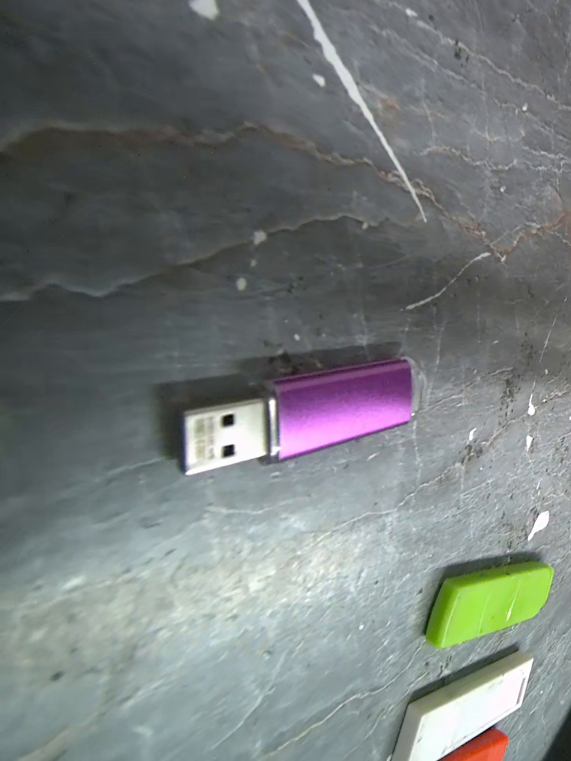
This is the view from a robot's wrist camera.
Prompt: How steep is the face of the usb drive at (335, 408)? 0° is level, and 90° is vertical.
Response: 3 degrees

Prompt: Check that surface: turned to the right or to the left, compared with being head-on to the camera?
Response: to the right

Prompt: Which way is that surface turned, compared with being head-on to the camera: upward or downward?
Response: downward

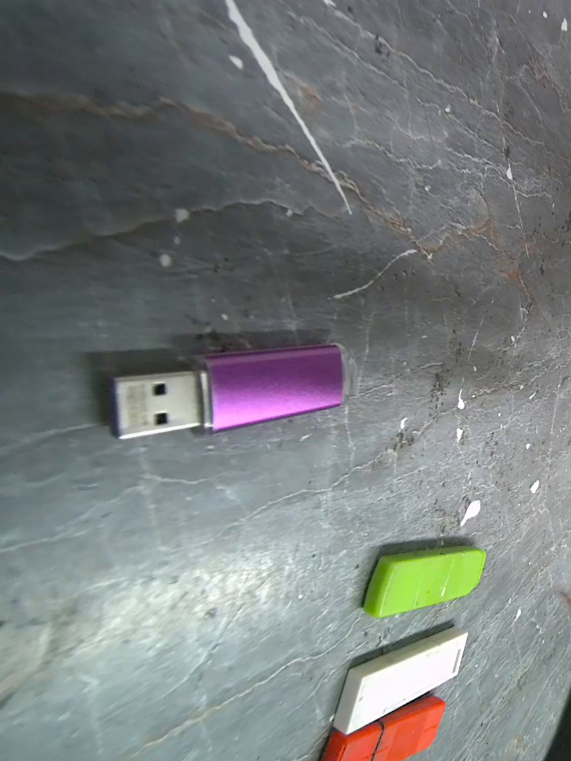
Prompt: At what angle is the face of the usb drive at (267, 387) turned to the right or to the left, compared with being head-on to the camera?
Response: to the right by 30 degrees

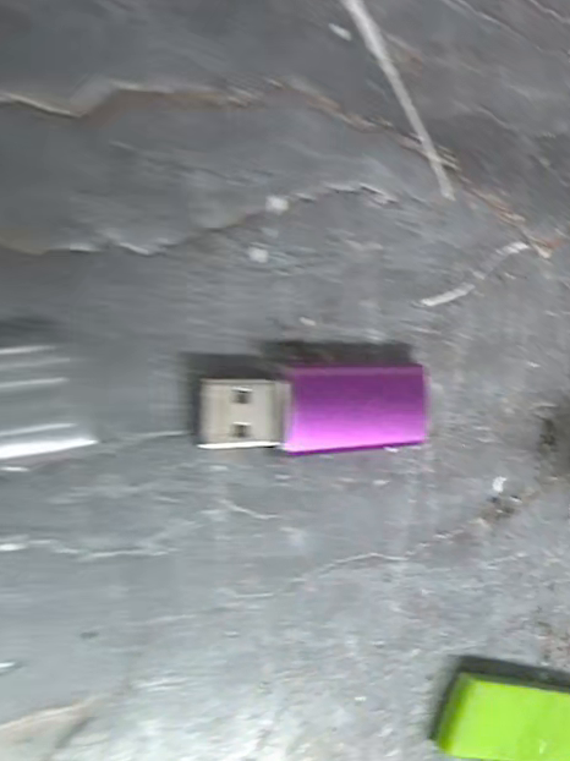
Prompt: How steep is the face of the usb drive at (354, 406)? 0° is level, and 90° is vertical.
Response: 3 degrees

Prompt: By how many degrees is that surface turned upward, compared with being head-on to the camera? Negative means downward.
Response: -5

